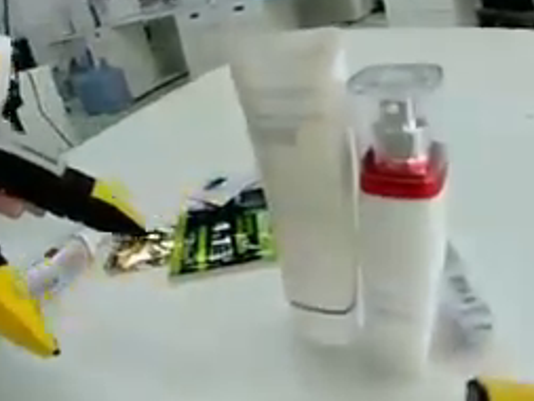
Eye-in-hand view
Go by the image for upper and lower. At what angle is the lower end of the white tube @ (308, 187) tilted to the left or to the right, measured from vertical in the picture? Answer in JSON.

{"direction": "right", "degrees": 9}

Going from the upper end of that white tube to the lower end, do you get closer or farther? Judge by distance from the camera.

farther

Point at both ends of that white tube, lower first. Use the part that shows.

(329, 345) and (279, 31)

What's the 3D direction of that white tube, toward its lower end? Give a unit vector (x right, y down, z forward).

[0.18, 0.87, 0.45]

